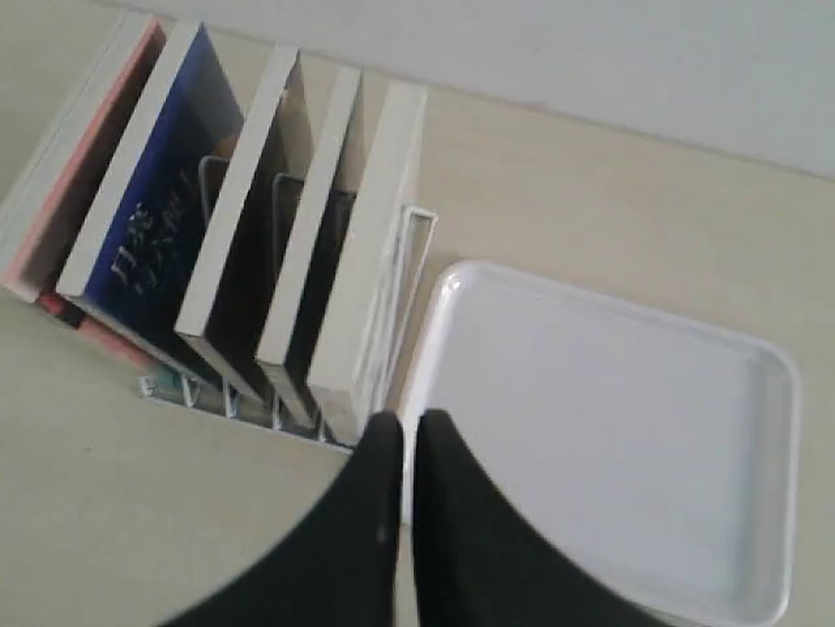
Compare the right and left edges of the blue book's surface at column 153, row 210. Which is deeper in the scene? Right.
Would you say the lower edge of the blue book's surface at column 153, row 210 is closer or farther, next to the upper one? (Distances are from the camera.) Farther.
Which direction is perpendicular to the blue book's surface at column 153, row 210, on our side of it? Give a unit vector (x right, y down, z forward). (0.98, 0.18, -0.12)
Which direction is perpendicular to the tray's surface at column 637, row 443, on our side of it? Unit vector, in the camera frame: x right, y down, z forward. (0.02, -0.33, -0.94)
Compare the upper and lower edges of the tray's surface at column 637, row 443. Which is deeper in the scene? Upper.
